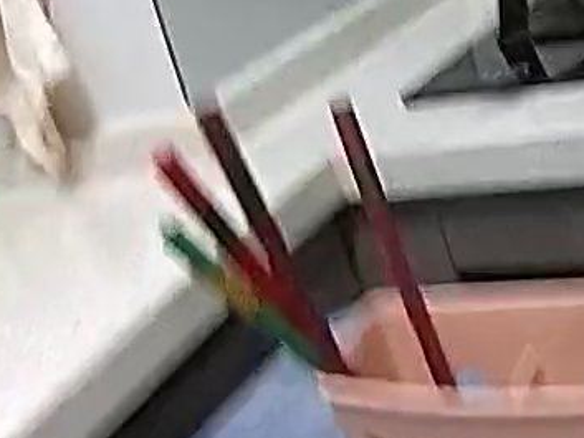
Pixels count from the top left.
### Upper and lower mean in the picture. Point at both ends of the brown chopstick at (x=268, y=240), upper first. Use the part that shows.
(x=207, y=105) and (x=333, y=373)

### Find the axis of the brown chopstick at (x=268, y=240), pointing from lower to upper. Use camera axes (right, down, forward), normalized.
(-0.41, -0.87, -0.27)

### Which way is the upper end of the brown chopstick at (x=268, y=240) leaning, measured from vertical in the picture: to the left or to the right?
Left

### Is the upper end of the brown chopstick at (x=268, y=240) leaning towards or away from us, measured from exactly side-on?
Towards

